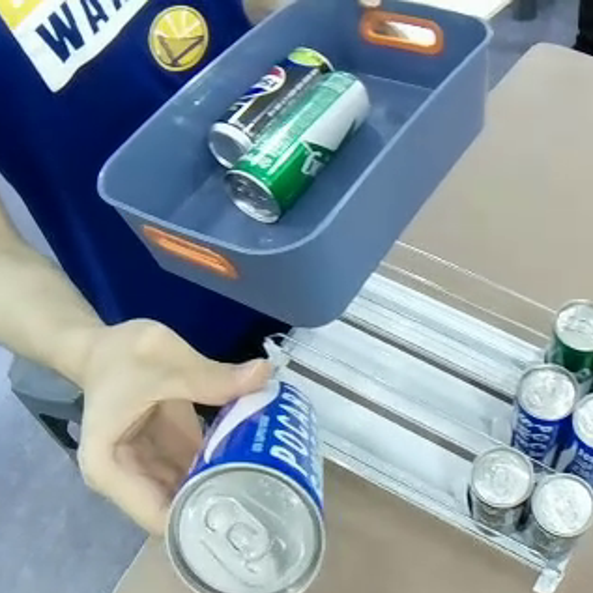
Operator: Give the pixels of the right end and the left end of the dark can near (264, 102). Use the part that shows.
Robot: (319, 51) and (212, 155)
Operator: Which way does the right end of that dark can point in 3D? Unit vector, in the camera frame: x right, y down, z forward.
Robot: x=0.53, y=-0.74, z=0.41
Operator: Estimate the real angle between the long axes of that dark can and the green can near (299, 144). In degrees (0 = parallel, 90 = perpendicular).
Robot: 3 degrees.
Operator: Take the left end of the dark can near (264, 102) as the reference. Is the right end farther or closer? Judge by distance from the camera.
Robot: Farther.
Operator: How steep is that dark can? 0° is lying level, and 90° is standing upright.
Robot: 3 degrees.
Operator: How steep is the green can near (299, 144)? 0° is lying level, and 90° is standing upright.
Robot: 1 degree.
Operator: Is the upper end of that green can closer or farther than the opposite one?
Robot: Farther.
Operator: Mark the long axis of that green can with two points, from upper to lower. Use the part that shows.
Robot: (361, 81) and (240, 209)
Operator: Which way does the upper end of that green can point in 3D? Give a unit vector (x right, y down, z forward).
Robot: x=0.56, y=-0.74, z=0.37
